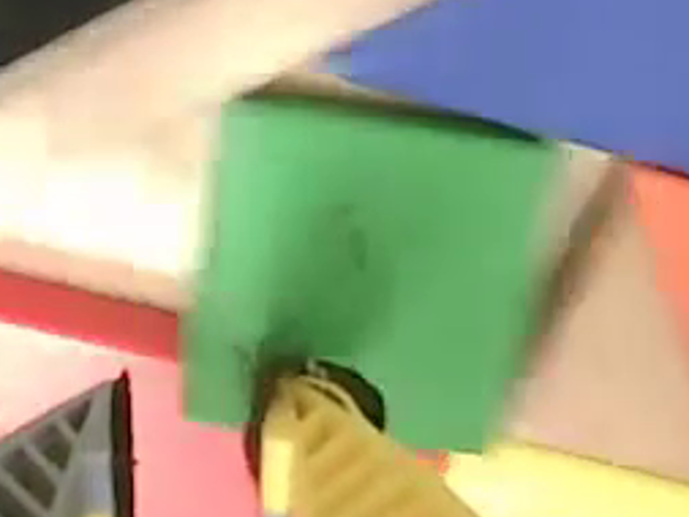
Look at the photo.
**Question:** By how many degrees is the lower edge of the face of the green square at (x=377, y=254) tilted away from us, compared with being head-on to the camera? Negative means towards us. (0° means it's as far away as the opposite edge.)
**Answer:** 33

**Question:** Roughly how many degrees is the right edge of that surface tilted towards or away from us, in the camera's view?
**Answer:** 8° away from us

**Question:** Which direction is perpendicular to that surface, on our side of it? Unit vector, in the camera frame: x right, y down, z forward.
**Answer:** (0.09, 0.54, -0.83)

